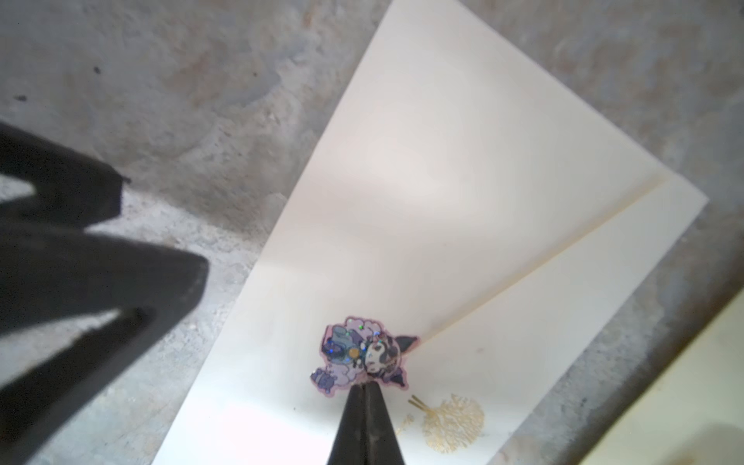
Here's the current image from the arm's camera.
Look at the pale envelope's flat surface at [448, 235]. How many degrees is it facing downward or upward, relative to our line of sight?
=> 8 deg down
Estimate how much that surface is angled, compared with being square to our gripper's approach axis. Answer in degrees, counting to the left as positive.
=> 3
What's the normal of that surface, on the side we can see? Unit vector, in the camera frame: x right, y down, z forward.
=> x=0.02, y=0.12, z=-0.99
